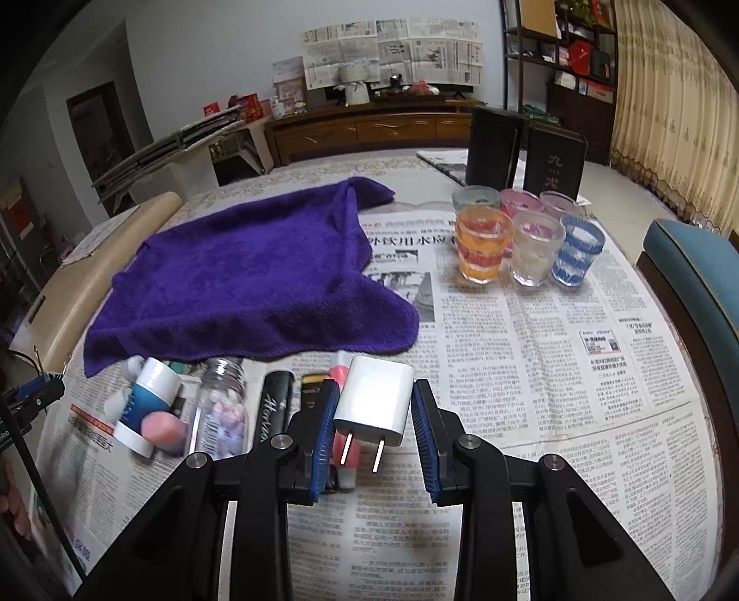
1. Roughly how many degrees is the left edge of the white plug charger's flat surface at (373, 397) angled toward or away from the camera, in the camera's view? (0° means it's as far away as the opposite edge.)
1 deg away from the camera
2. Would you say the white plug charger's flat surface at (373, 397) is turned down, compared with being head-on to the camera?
No
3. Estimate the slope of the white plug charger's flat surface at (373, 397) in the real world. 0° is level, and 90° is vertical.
8 deg
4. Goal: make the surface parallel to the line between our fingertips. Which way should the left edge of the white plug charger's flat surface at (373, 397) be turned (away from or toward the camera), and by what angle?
Turn it 1 deg toward the camera
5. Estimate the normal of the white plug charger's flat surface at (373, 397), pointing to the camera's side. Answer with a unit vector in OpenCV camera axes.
(-0.03, -0.63, -0.78)
